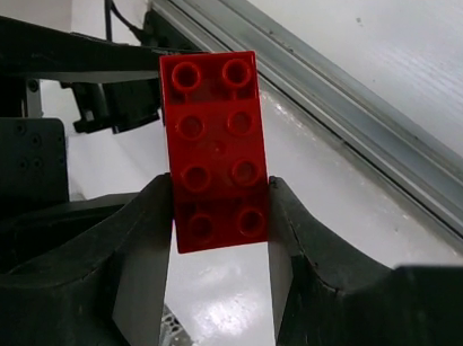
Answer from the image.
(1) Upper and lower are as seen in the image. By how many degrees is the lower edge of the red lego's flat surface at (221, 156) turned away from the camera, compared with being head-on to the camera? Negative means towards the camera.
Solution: 2
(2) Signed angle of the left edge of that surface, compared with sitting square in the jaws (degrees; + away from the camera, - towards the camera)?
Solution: -8
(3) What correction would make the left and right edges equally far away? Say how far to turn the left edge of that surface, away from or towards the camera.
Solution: Turn it 5 degrees away from the camera
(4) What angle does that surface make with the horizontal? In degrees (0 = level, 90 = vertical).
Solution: 59 degrees
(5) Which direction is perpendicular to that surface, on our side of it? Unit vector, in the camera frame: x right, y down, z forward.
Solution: x=0.12, y=0.07, z=-0.99
